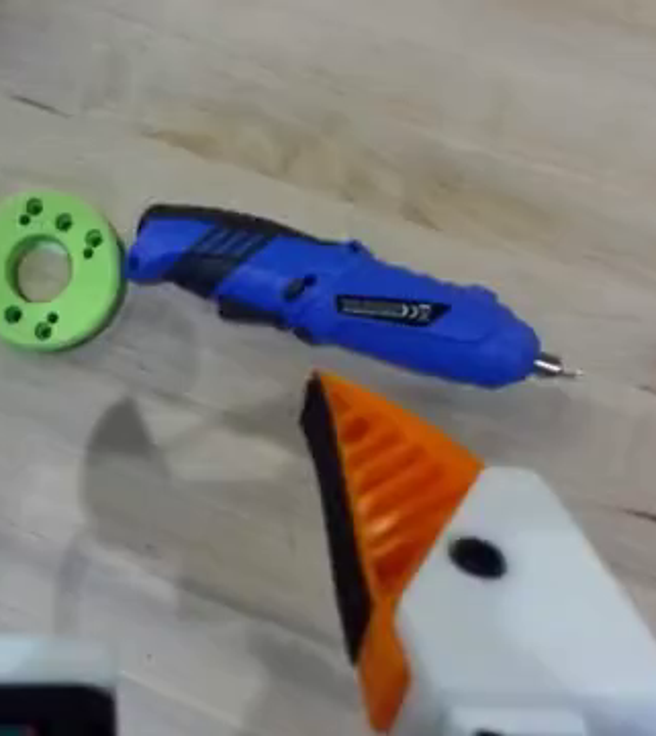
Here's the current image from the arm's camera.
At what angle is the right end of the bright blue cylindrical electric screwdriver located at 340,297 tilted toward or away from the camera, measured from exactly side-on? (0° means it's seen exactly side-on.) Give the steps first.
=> Ends: right 576,376; left 136,228
Axis, left to right (right, down, forward): (0.94, 0.35, 0.05)
Result: away by 2°
